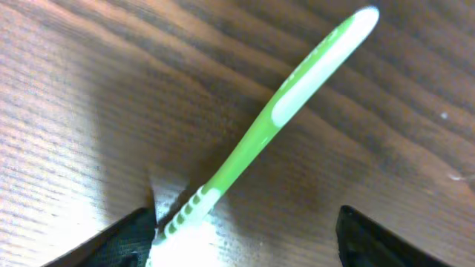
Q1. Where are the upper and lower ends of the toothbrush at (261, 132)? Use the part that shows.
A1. (370, 3) and (160, 250)

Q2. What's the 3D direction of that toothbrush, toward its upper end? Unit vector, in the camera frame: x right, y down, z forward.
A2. [0.63, -0.76, -0.16]

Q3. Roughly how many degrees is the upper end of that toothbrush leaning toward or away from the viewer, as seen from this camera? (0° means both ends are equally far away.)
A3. Toward the viewer by 8 degrees.

